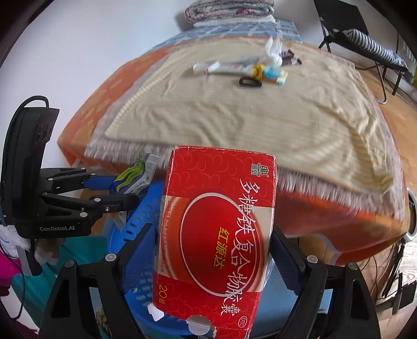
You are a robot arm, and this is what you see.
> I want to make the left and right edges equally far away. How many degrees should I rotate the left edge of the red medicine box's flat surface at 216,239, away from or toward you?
turn it toward me by 6°
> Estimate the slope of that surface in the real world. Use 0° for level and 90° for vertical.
11°
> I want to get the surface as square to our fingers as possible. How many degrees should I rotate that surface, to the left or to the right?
turn it to the right by 10°
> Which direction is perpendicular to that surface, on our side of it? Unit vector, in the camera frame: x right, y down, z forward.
[-0.15, -0.32, -0.93]
